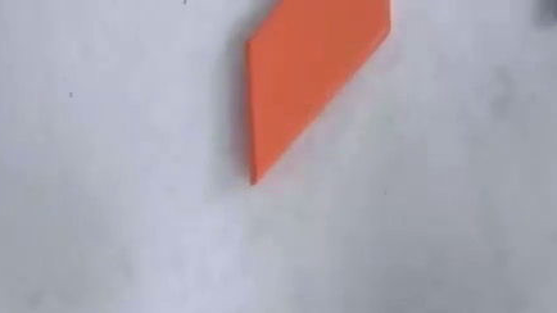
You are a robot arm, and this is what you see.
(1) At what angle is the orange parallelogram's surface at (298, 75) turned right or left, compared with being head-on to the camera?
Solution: 7 degrees right
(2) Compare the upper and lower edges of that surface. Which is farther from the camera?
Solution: Upper
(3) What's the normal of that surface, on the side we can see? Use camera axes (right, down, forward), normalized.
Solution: [0.09, -0.18, -0.98]
